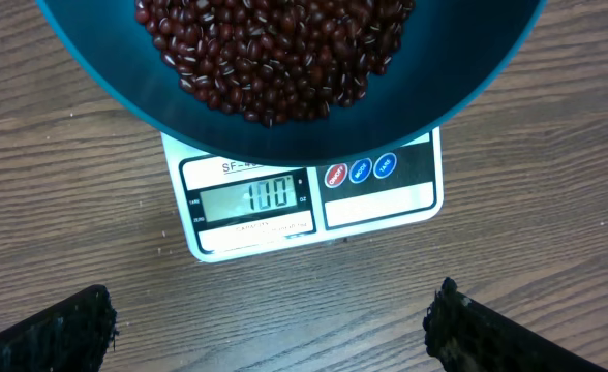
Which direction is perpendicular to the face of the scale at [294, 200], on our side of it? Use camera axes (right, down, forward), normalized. (0.16, 0.22, -0.96)
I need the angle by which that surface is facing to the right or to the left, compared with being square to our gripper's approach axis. 5° right
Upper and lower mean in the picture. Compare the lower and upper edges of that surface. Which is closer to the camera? upper
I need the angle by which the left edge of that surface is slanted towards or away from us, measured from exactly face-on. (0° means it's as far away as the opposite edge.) 8° towards
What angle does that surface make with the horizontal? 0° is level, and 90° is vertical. 7°
